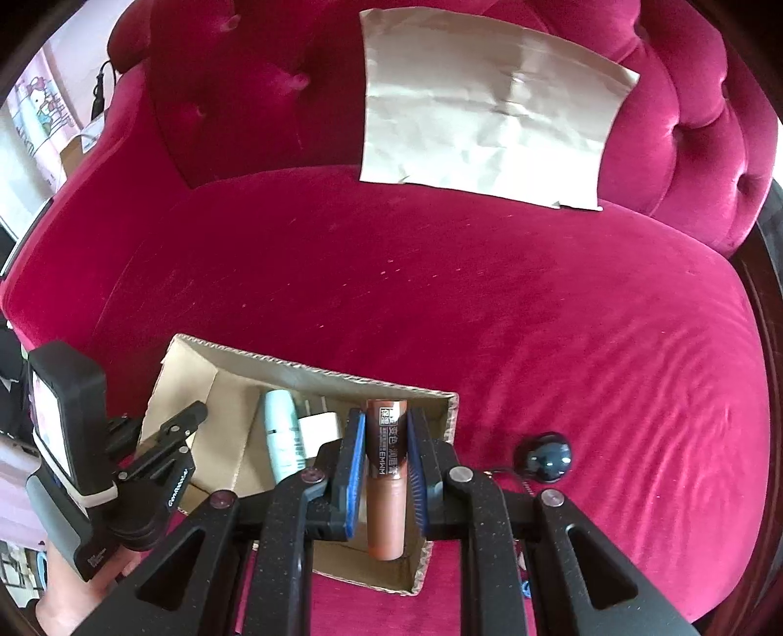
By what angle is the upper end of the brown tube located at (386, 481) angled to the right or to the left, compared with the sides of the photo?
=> 1 deg left.
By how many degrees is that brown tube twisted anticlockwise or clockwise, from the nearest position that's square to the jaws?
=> 1 deg anticlockwise.
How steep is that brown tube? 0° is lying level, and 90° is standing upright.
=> 24 deg.
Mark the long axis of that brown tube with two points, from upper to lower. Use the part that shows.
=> (385, 399) and (387, 561)
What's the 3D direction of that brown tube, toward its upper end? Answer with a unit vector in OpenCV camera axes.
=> [-0.01, -1.00, 0.06]
